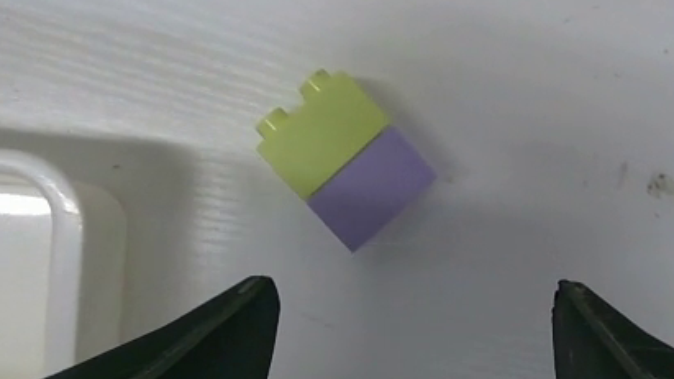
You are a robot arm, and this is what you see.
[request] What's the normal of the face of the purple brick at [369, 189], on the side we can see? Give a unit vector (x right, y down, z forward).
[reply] (0.00, 0.14, -0.99)
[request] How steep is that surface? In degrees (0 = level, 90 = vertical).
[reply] 6°
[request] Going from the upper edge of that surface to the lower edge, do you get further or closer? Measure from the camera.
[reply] further
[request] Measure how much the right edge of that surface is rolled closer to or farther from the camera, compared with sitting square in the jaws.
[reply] 9° farther
